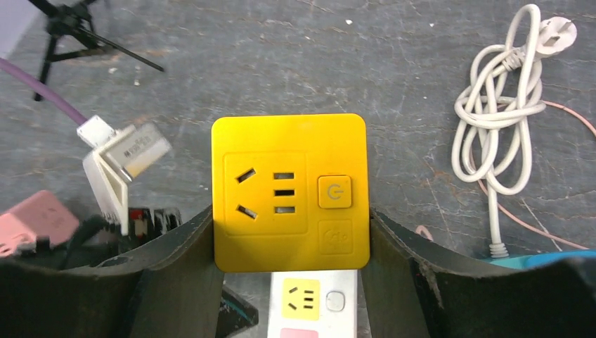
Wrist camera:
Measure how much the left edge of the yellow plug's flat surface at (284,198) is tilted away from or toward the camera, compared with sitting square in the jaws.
0 degrees
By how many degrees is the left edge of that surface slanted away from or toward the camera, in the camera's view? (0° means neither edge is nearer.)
away by 2 degrees
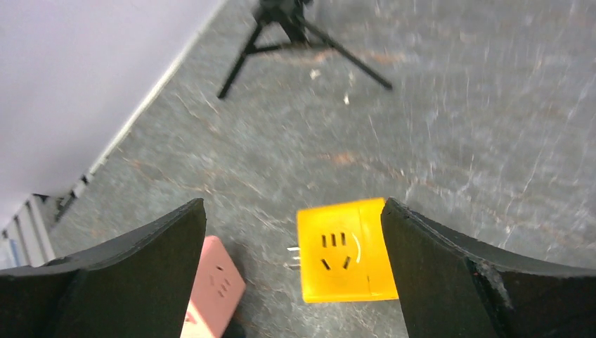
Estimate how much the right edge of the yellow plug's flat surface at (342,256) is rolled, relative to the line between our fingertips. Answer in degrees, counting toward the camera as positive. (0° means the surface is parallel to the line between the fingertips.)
23
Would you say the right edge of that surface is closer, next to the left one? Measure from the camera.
yes
